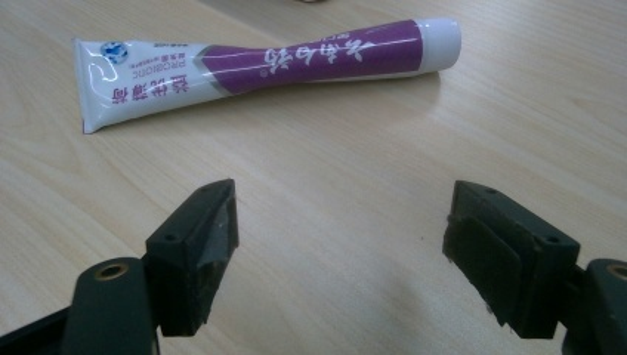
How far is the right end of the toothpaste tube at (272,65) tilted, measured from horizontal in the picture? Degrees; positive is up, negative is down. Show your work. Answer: Ends: right (460,43); left (68,90)
Result: 7
